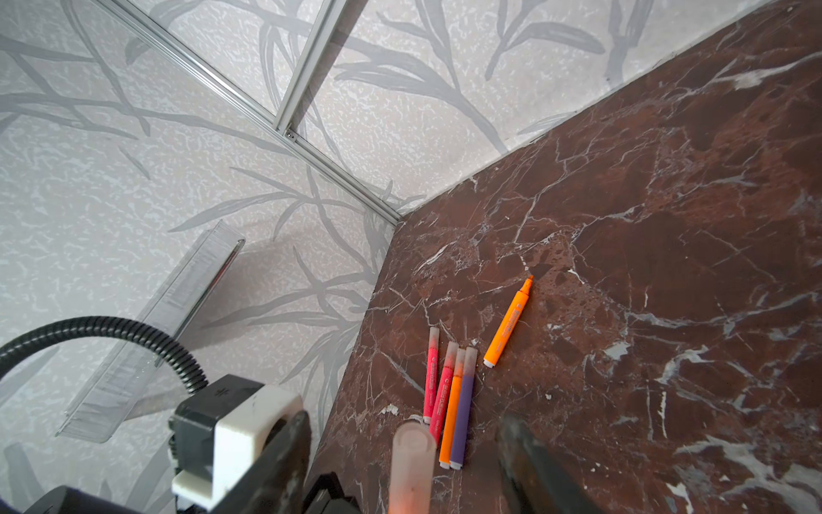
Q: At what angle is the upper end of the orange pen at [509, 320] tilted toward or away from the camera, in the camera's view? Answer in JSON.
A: {"direction": "away", "degrees": 8}
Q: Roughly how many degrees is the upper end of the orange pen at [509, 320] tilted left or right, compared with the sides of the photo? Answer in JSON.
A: {"direction": "right", "degrees": 27}
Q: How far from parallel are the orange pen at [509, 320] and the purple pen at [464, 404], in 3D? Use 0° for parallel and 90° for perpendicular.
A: 27 degrees
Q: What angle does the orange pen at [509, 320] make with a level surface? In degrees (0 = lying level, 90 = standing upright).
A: 1 degree
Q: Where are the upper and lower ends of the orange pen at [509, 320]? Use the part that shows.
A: [532, 275] and [486, 366]
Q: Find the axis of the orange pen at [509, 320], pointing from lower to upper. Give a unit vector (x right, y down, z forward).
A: [0.51, -0.85, 0.15]
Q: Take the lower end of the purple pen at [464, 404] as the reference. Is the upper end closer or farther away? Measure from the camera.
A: Farther away
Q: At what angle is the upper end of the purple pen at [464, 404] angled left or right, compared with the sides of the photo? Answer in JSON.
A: {"direction": "right", "degrees": 8}
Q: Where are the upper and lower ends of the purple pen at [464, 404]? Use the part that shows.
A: [472, 347] and [455, 469]
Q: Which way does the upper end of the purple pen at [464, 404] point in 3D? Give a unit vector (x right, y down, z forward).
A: [0.25, -0.82, 0.52]
